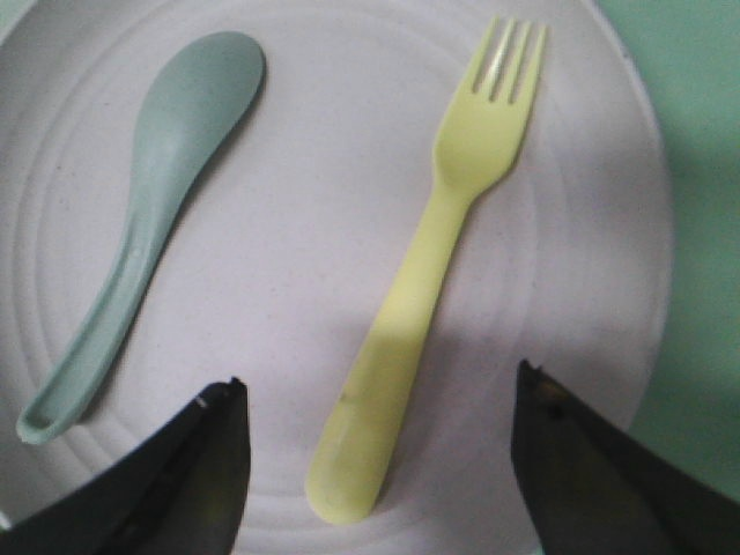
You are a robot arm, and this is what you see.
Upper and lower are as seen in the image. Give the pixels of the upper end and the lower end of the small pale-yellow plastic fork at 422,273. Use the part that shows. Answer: 521,20 and 327,521
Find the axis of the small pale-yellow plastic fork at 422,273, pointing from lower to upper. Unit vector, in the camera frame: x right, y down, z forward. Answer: x=0.37, y=-0.92, z=0.10
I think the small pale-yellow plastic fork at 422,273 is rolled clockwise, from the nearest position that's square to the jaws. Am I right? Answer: yes
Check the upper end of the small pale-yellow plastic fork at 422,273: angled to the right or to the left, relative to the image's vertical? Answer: to the right
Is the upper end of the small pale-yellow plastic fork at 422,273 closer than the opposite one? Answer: no
